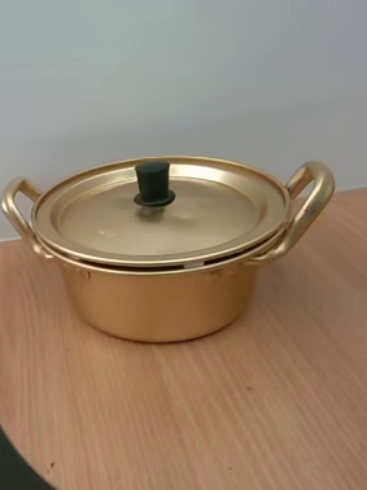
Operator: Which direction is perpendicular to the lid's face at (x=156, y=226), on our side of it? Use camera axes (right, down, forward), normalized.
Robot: [-0.01, -0.87, -0.49]
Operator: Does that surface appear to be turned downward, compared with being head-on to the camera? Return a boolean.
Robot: False
